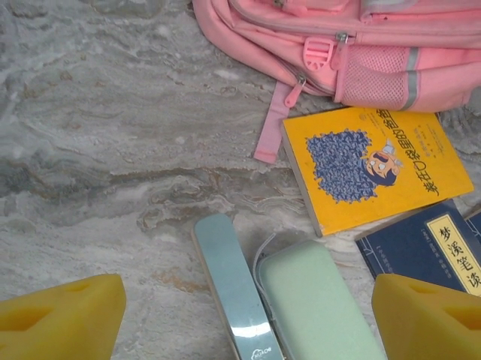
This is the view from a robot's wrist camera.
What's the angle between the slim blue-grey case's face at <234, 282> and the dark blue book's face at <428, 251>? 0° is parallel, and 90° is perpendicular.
6 degrees
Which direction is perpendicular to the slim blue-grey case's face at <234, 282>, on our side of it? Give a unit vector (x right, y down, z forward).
[0.07, -0.22, -0.97]
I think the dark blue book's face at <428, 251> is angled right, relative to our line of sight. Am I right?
yes
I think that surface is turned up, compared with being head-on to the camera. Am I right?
yes
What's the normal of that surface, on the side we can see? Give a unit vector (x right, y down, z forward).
[0.07, -0.32, -0.94]
